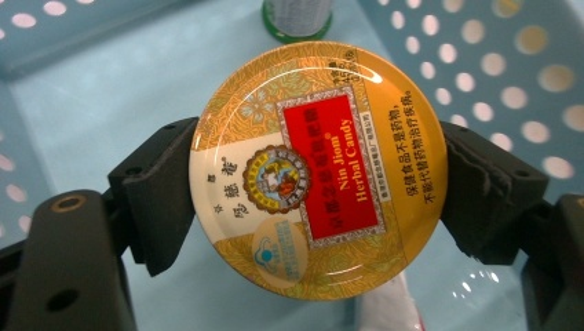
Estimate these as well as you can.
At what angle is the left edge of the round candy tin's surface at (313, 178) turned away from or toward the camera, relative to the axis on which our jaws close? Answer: away from the camera by 1 degree
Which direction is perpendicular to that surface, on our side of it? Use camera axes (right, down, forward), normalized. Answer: [-0.01, -0.03, -1.00]
